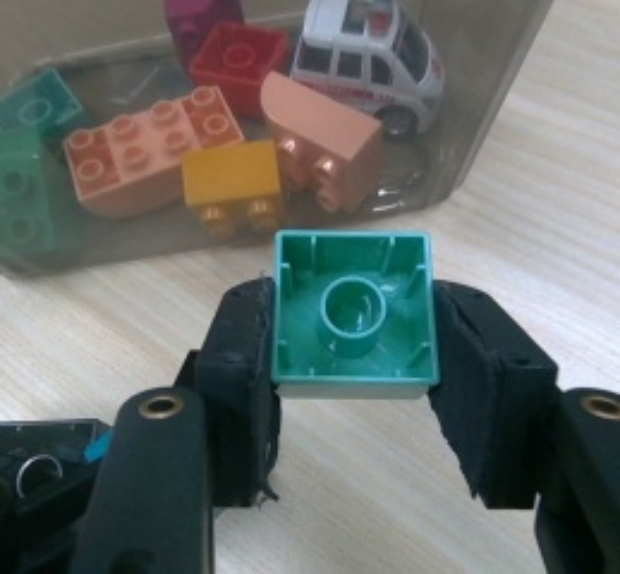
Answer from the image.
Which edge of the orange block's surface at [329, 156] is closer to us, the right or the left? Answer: the left edge
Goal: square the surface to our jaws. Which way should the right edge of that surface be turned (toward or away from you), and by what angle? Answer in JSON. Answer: {"turn": "toward", "degrees": 8}
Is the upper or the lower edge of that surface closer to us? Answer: the upper edge
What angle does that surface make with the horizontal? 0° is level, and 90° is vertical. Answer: 87°
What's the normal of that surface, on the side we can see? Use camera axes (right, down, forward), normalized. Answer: (0.14, 0.90, -0.41)
